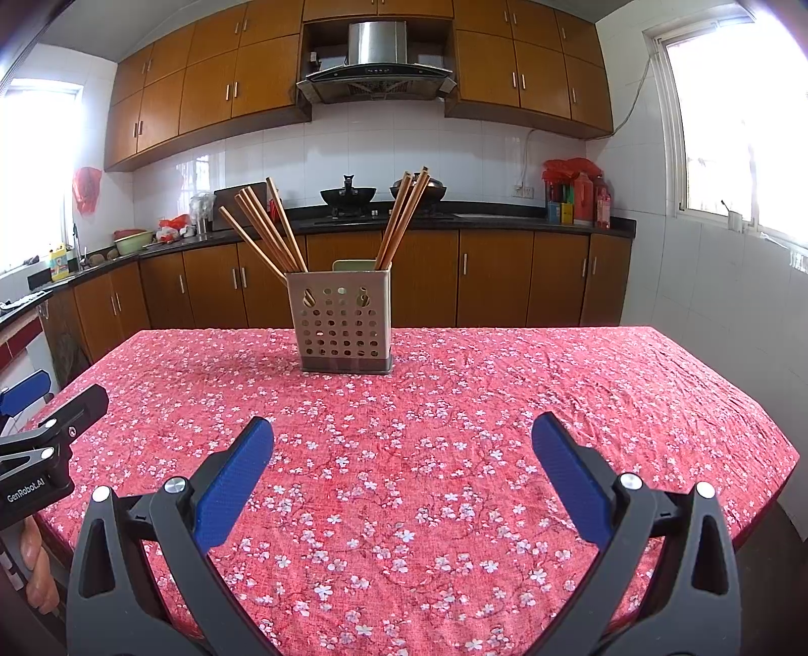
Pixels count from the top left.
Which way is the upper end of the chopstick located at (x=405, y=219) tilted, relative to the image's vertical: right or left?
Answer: right
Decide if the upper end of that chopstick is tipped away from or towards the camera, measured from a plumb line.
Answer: towards
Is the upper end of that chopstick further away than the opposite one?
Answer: no
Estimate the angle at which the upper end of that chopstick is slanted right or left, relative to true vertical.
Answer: right by 24 degrees
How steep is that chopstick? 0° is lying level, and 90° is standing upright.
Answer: 65 degrees
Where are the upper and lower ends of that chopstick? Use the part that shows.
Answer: (x=428, y=168) and (x=382, y=270)
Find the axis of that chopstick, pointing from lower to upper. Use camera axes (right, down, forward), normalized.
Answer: [0.40, -0.78, -0.48]
